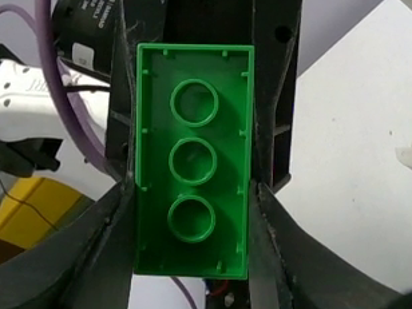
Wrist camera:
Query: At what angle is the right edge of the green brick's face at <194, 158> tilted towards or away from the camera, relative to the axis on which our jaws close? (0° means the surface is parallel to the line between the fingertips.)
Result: Towards by 1°
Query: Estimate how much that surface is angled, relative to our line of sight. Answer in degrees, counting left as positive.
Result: 3
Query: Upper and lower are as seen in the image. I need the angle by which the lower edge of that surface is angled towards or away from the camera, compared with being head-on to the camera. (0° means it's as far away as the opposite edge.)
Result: Away by 1°
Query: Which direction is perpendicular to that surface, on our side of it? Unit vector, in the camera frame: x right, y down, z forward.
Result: x=-0.03, y=0.02, z=-1.00
